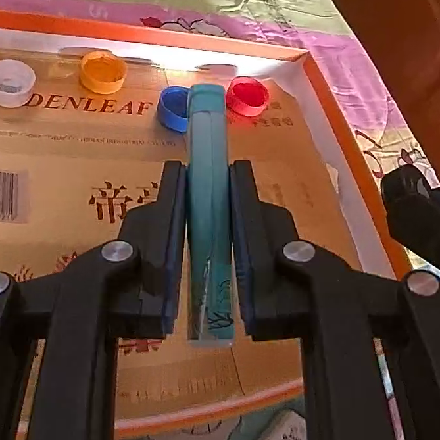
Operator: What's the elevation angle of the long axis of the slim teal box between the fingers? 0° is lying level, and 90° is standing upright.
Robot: 10 deg.
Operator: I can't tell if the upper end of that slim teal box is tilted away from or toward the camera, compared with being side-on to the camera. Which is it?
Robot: Away from the camera.
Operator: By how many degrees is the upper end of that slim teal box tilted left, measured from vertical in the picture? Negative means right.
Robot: 2
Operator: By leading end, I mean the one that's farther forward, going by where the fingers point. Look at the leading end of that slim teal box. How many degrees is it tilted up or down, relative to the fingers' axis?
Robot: 37 deg up.
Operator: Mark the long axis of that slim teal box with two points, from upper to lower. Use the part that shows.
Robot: (203, 84) and (214, 343)
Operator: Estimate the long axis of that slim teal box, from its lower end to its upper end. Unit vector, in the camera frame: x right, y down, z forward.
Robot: x=-0.05, y=-0.96, z=0.28
